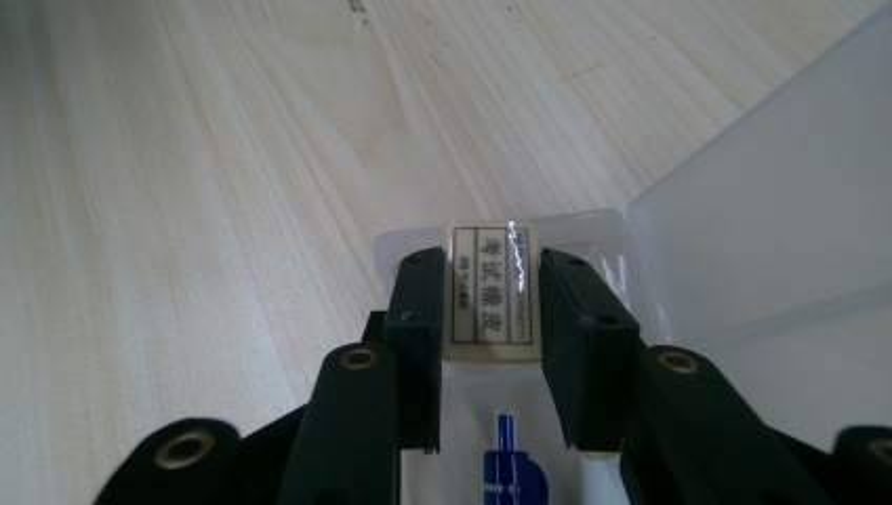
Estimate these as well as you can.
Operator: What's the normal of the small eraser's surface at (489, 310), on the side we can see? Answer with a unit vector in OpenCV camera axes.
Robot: (-0.11, -0.16, -0.98)
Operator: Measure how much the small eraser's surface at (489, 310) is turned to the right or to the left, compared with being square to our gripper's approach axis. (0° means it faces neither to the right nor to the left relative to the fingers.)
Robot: 7° to the left.
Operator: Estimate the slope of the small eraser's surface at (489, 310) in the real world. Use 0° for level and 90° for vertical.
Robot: 13°.
